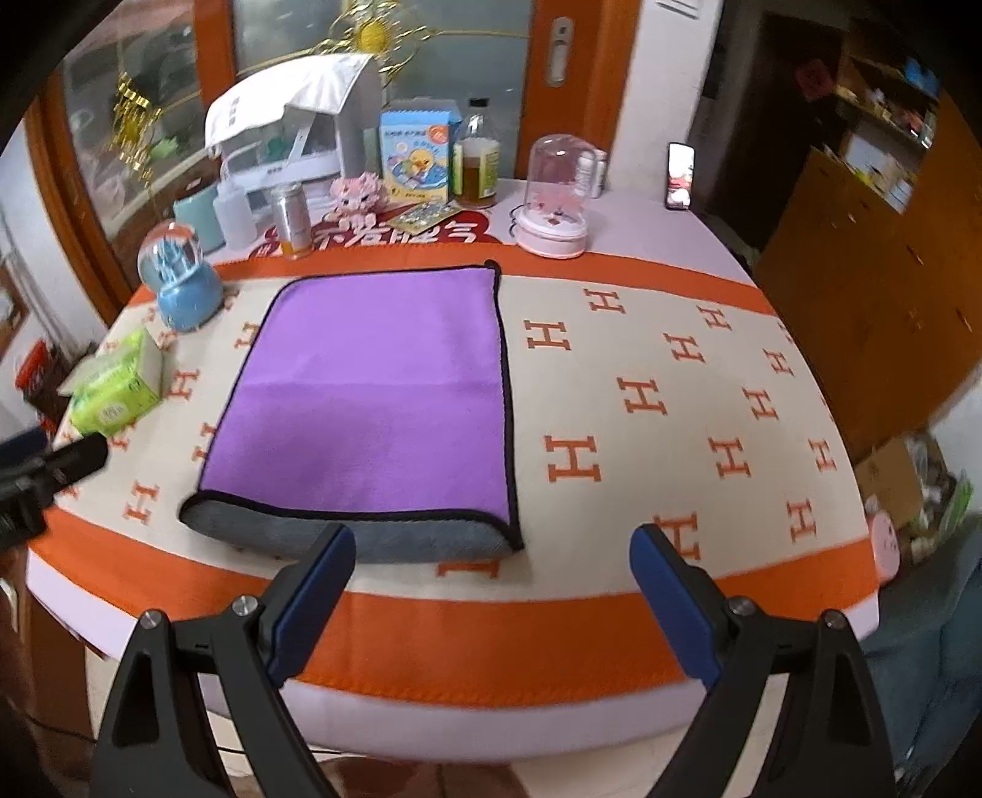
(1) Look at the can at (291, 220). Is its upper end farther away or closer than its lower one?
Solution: closer
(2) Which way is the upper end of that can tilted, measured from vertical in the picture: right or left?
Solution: left
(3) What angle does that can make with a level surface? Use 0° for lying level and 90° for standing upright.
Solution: 82 degrees
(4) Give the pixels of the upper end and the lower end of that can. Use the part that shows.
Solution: (286, 183) and (297, 258)
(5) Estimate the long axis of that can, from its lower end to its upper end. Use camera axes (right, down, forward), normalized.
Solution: (0.09, -0.69, -0.71)
